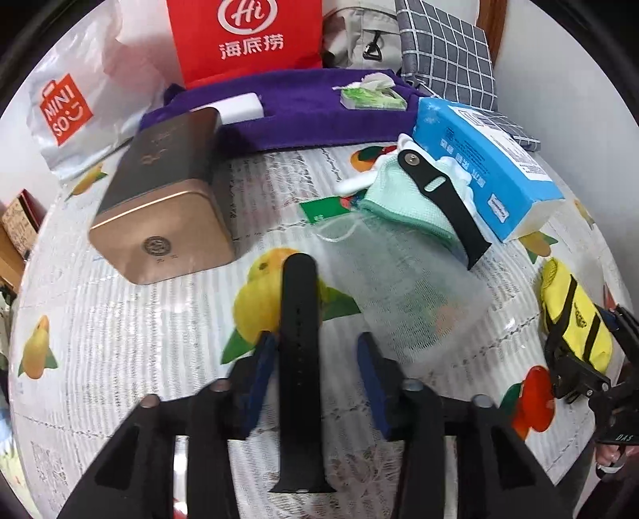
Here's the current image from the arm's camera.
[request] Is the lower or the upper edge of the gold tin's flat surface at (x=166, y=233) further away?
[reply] lower
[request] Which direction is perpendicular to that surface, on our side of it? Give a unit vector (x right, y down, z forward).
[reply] [0.28, 0.79, -0.55]
